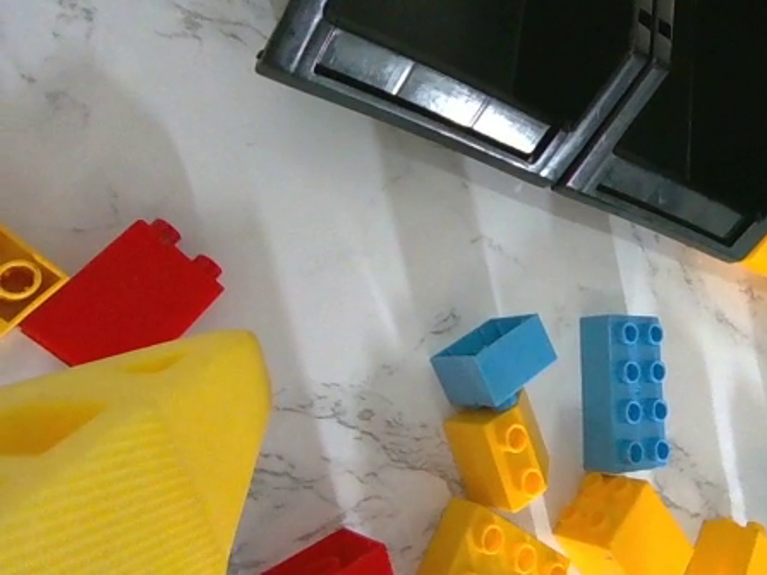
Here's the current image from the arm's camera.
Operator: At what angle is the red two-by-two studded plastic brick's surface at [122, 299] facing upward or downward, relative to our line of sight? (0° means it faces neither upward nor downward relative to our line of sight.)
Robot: 5 degrees up.
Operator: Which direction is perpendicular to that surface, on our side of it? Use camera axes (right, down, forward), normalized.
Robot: (0.42, -0.09, -0.90)
